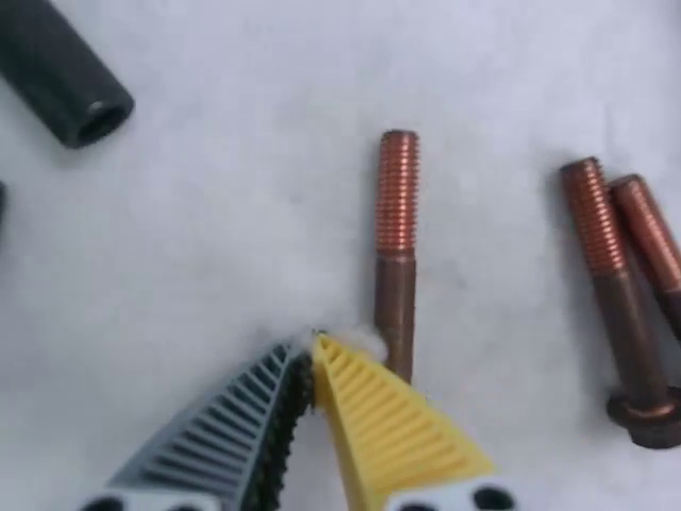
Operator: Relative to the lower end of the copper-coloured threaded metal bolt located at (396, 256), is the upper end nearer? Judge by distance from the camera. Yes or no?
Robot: yes
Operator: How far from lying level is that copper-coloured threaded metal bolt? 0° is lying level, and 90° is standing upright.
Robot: 0°
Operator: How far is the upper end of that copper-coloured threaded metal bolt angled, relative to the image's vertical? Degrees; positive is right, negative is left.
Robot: 0
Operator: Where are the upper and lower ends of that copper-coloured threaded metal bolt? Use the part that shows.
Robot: (397, 131) and (396, 381)
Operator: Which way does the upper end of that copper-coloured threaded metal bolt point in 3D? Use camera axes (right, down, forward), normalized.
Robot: x=-0.01, y=-0.99, z=-0.15
